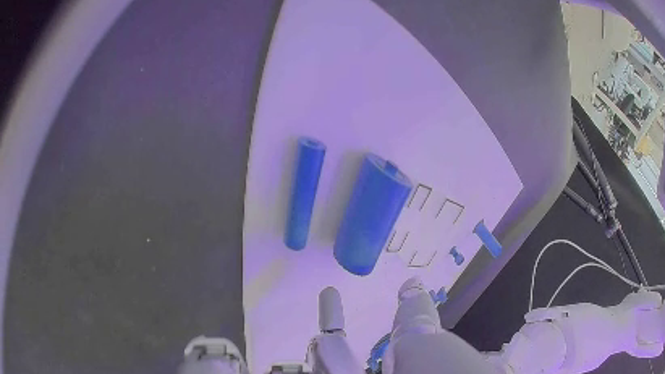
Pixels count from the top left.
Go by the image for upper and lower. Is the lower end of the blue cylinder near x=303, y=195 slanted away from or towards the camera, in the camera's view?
Away from the camera
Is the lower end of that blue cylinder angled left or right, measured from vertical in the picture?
Left
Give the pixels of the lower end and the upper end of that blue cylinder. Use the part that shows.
x=294, y=249 and x=314, y=139
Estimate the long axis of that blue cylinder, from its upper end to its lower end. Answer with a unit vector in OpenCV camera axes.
(-0.28, 0.87, 0.40)
